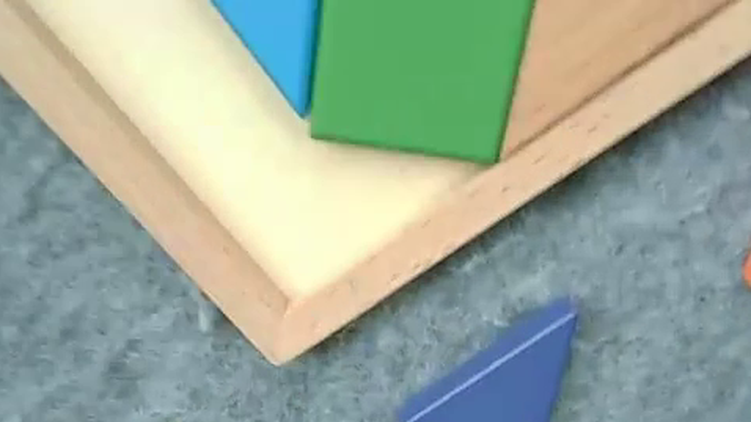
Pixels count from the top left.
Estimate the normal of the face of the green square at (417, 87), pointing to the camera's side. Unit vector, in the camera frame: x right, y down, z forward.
(-0.03, 0.26, -0.97)
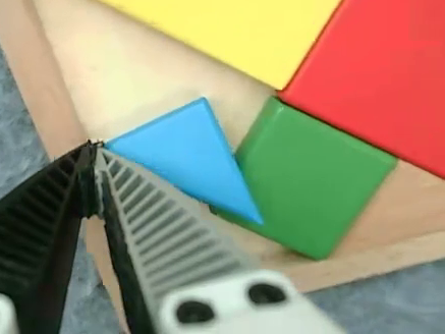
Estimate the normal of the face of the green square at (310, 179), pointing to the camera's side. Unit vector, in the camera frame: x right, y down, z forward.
(0.14, 0.44, -0.88)
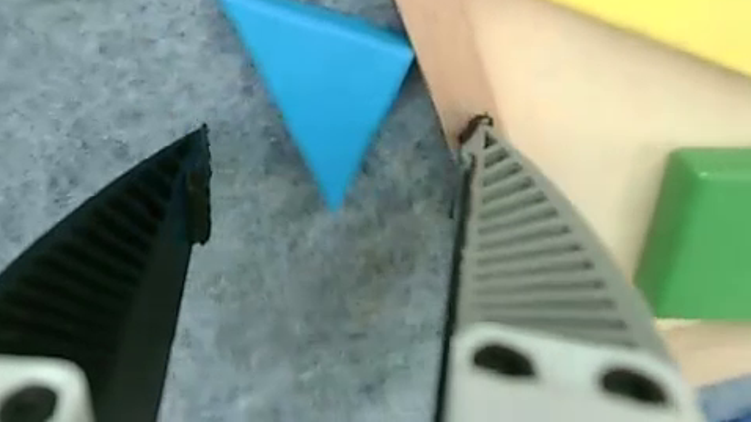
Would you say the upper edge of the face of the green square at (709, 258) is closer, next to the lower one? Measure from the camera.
Yes.
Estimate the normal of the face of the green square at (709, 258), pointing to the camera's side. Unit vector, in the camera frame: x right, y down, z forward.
(0.05, 0.59, -0.80)
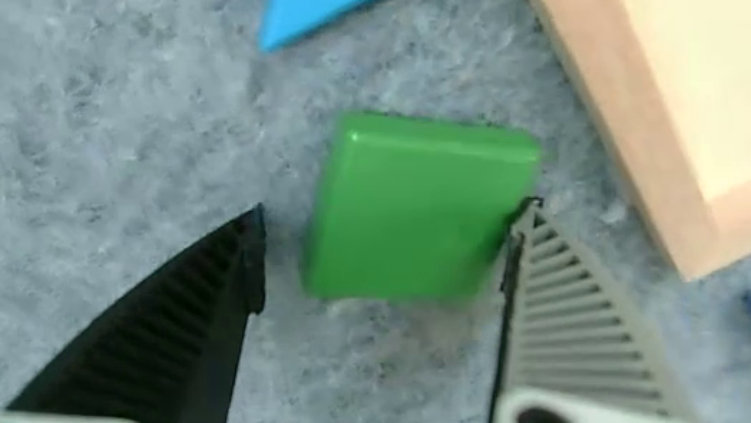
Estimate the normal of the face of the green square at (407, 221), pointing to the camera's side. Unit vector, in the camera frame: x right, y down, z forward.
(0.20, 0.60, -0.78)
